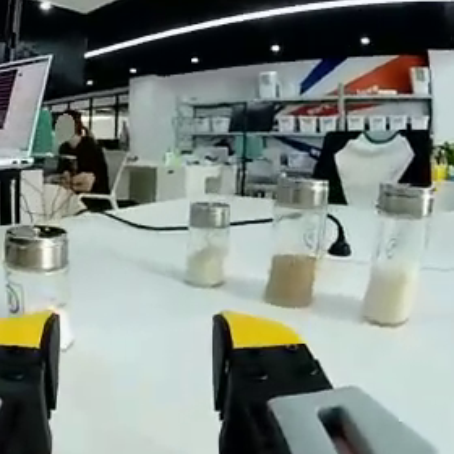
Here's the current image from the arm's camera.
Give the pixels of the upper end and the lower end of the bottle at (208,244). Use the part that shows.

(211,201) and (204,286)

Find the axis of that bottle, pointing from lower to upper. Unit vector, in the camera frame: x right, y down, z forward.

x=0.07, y=-0.98, z=-0.16

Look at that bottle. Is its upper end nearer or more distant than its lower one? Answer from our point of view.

nearer

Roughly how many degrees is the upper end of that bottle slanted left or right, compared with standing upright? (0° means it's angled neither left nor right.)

1 degree right

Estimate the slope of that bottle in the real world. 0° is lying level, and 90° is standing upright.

87 degrees

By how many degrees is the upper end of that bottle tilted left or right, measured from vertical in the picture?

5 degrees right

